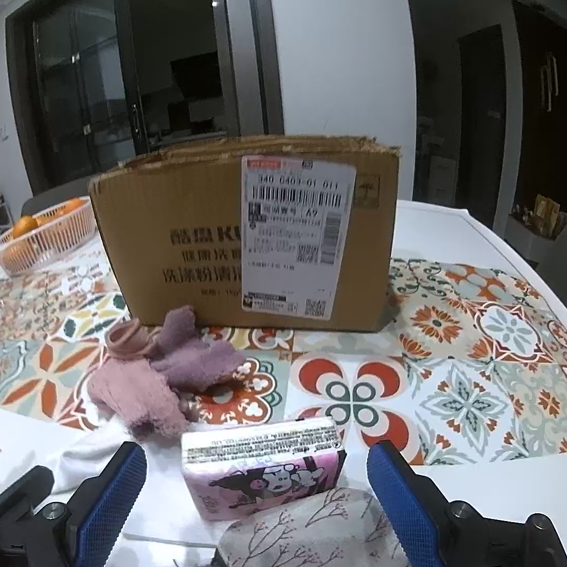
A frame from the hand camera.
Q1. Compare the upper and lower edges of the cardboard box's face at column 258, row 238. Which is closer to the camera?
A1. the upper edge

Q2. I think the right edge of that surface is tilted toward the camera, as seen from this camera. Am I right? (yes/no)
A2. yes

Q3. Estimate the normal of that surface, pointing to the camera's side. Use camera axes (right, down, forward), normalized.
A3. x=-0.09, y=0.52, z=-0.85

